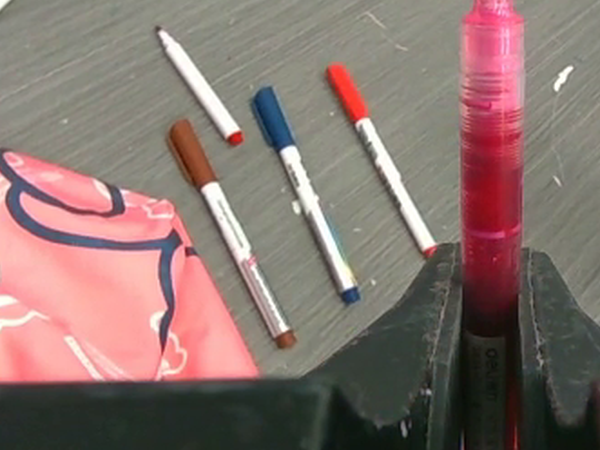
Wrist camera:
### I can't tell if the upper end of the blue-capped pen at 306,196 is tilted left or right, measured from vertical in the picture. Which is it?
left

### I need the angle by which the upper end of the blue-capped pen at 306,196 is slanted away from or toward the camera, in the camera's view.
17 degrees away from the camera

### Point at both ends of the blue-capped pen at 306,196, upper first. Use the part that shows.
259,89 and 353,301

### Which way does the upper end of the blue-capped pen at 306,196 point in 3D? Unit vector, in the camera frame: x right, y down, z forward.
x=-0.38, y=-0.89, z=0.25

